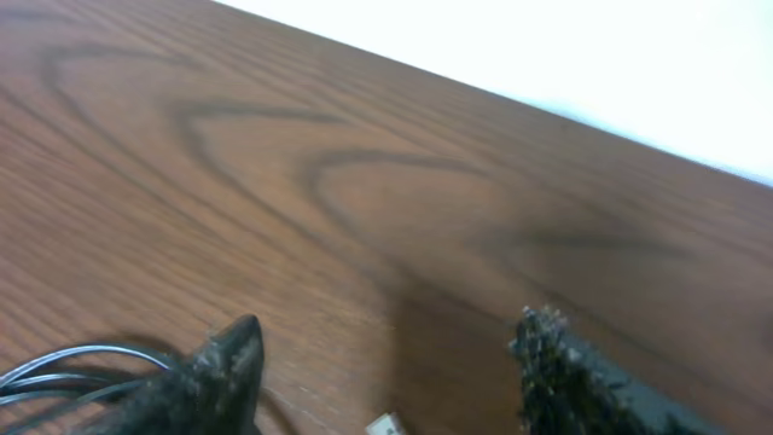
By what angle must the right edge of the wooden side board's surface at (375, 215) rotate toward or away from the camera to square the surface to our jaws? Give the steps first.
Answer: Normal (right, down, forward): x=0.01, y=-0.49, z=-0.87
Line between the fingertips: x=1.00, y=0.01, z=0.00
Result: 0 deg
